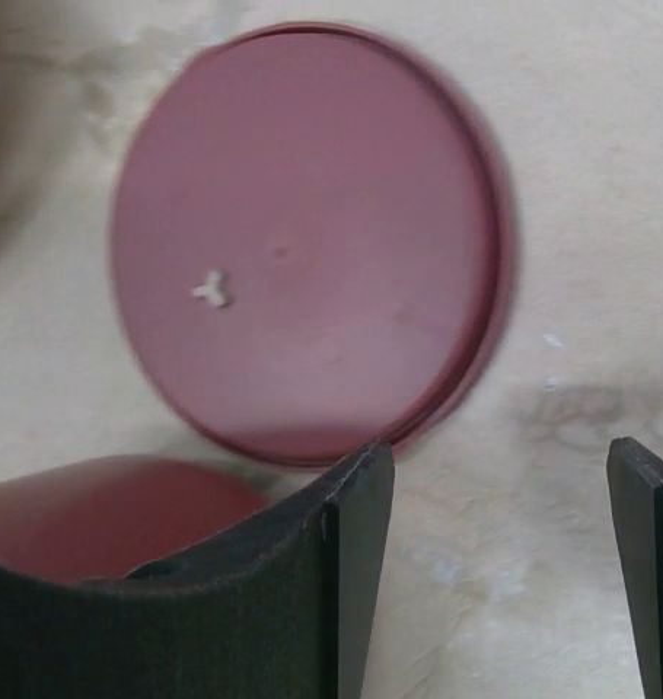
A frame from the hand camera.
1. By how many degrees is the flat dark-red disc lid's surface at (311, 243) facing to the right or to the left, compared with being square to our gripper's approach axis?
17 degrees to the left
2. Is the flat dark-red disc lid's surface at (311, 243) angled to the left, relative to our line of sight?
Yes
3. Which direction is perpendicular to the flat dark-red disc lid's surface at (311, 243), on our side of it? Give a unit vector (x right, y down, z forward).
x=-0.47, y=0.04, z=-0.88
